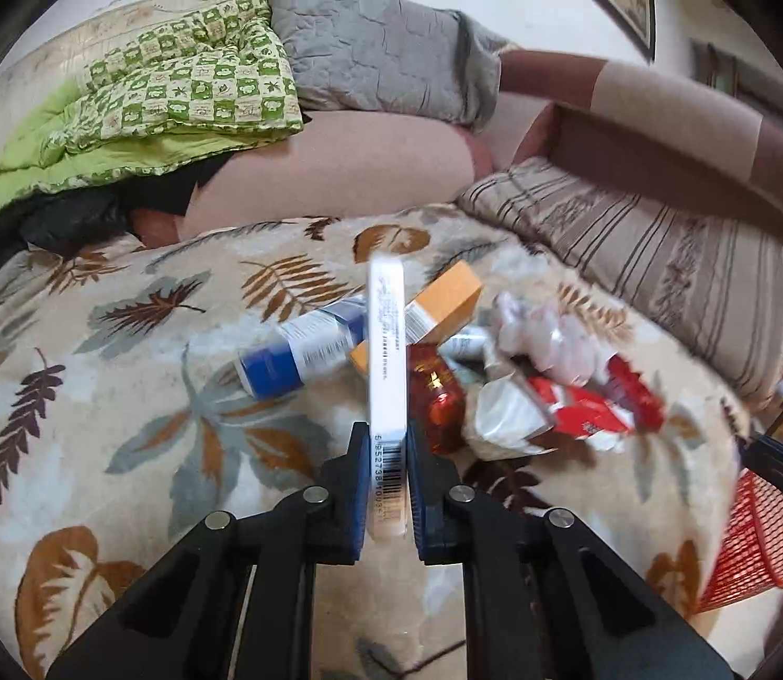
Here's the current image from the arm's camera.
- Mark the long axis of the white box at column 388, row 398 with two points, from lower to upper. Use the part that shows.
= column 391, row 539 and column 384, row 256
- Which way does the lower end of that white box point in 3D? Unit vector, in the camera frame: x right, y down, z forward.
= x=0.03, y=0.99, z=-0.11
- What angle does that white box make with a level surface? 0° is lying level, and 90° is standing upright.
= 44°.
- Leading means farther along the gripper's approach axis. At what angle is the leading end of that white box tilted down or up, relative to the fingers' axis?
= 70° up.
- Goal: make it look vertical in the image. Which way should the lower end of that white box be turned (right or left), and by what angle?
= Turn it 1° left.
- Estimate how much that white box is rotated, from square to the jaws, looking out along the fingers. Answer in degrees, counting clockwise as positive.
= -2
